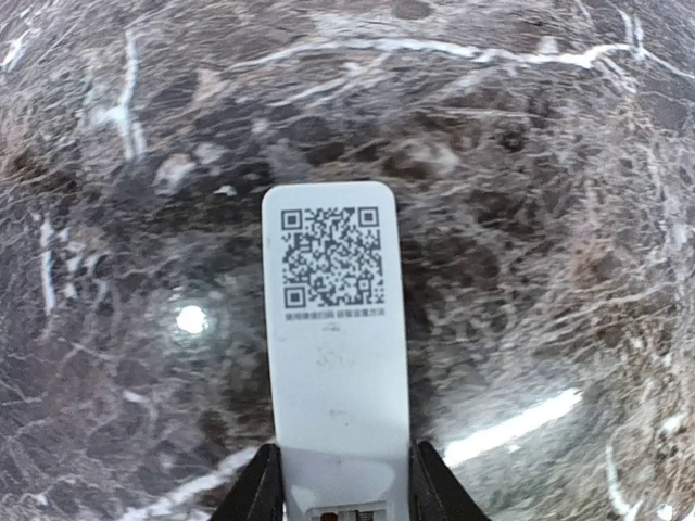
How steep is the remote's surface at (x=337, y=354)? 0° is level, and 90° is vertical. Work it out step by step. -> Normal (right, down, forward): (0.05, -0.12, -0.99)
Up: (-0.02, -0.09, -1.00)
Result: 5°.
